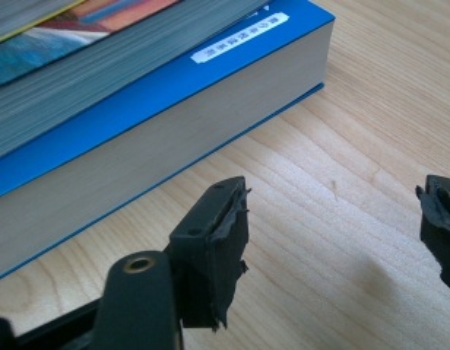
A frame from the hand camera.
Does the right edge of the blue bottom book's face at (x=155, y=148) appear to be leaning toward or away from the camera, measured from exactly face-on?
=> Away from the camera.
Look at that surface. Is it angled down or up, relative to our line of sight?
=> Down.
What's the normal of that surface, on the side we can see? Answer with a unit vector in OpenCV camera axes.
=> (0.57, 0.65, -0.51)
